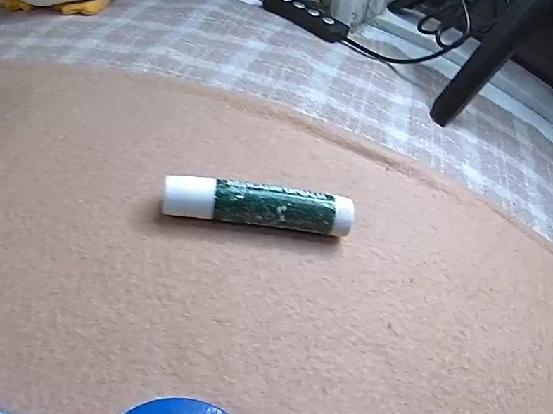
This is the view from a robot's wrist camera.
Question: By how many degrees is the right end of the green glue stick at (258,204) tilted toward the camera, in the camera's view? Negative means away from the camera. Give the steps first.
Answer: Ends: right (353,220); left (163,194)
Axis, left to right (right, down, forward): [0.98, 0.13, 0.14]
Result: -6

